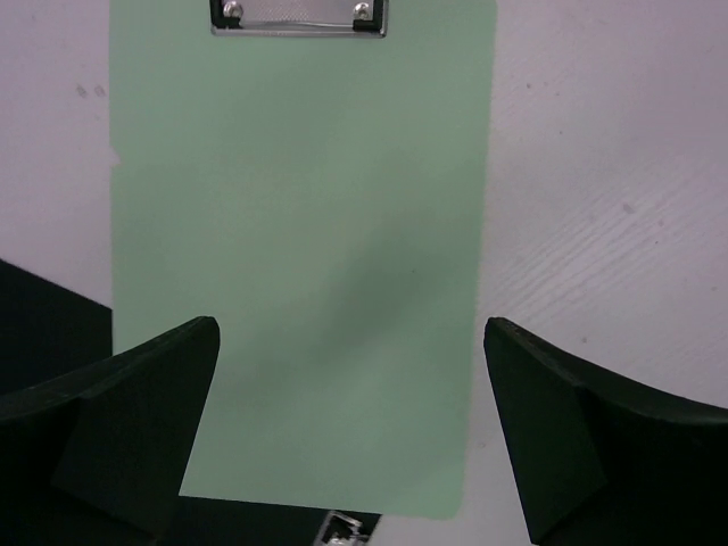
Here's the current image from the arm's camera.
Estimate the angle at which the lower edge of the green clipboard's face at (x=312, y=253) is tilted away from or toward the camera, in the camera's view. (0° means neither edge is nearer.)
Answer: away from the camera by 3 degrees
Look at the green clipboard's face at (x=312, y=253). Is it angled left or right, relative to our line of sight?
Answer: left
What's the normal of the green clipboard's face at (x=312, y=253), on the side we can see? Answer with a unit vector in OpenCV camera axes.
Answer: (-0.08, 0.09, -0.99)
